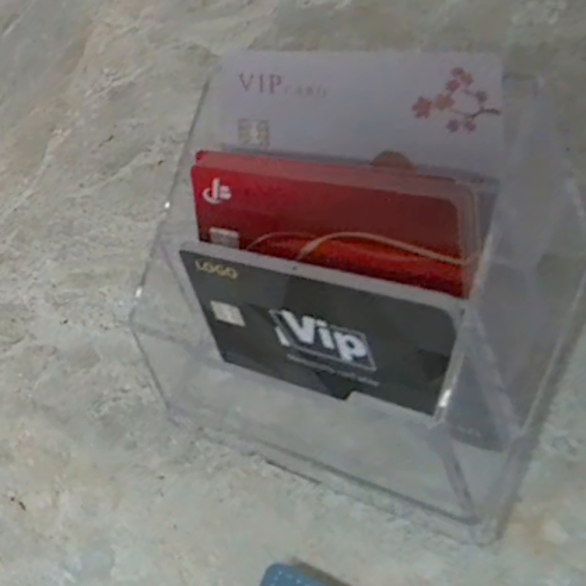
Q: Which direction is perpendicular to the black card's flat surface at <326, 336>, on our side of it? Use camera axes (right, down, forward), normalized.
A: [-0.50, 0.64, -0.58]
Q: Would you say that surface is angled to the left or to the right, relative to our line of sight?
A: Left.
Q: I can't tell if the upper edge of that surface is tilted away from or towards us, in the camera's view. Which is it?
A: Towards.
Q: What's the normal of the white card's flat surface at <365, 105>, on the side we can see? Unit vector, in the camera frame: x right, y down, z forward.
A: [-0.54, 0.20, -0.82]
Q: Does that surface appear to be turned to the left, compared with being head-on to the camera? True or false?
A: True.
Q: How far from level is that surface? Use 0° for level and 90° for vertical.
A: 39 degrees.
